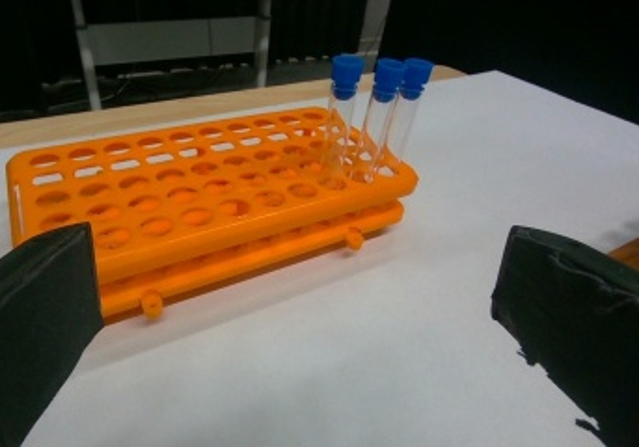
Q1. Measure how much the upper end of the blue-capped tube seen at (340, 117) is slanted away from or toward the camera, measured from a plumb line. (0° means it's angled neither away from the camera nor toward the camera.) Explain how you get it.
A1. Ends: upper (349, 54); lower (332, 176)
Axis, lower to upper (right, down, forward): [0.09, -0.72, -0.68]
Up: [0.17, -0.77, -0.62]
Result: 5 deg toward the camera

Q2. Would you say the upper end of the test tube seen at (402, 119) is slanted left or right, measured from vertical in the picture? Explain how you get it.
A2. Ends: upper (420, 58); lower (386, 174)
Result: right

